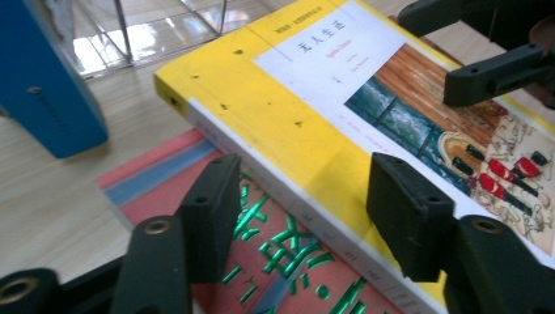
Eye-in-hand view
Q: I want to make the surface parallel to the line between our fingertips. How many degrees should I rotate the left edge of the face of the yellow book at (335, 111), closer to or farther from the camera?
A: Turn it farther from the camera by 13 degrees
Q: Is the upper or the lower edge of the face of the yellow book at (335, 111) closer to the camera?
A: Lower
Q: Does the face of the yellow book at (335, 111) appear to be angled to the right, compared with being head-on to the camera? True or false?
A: True
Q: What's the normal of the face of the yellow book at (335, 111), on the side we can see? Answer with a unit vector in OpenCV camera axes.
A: [0.23, -0.51, -0.83]
